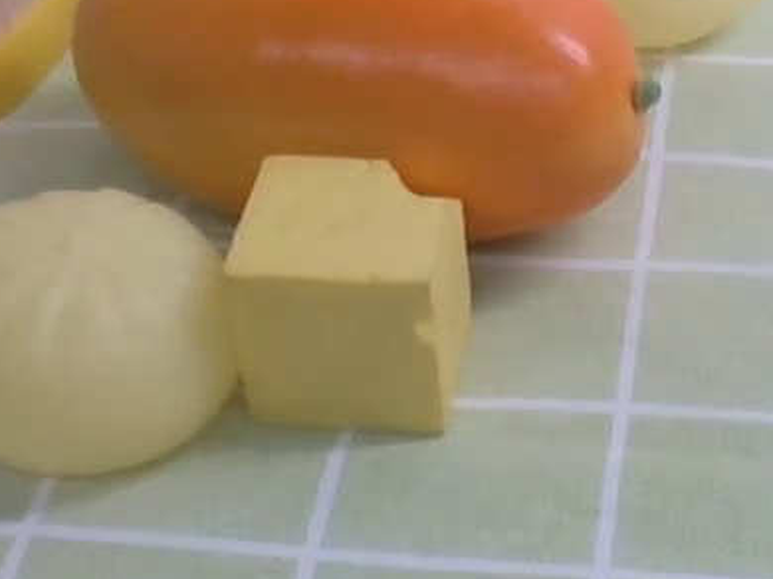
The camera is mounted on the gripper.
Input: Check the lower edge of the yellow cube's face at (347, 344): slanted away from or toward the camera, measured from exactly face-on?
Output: Away from the camera
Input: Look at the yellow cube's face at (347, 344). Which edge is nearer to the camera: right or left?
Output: The right edge
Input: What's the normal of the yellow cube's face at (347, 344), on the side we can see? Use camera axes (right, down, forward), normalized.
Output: (-0.18, 0.63, -0.76)
